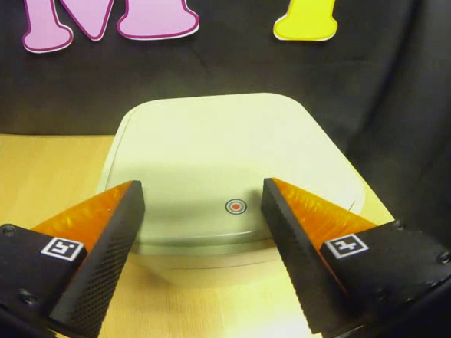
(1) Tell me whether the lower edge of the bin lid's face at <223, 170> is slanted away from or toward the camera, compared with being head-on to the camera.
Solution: Toward.
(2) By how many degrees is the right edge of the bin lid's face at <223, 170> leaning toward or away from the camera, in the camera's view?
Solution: 1° away.
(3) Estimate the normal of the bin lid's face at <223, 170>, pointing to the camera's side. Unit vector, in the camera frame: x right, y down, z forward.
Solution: [0.02, -0.65, -0.76]
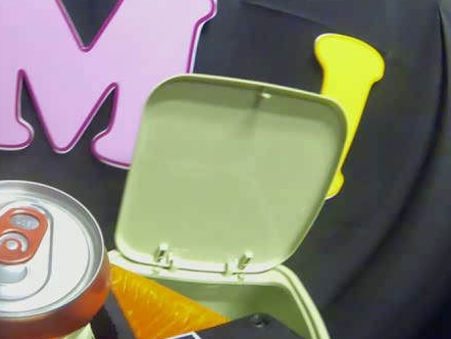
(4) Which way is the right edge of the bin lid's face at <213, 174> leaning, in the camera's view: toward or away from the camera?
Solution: Away.
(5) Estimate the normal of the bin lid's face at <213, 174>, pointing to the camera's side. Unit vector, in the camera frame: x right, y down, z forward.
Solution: [0.21, 0.37, -0.91]
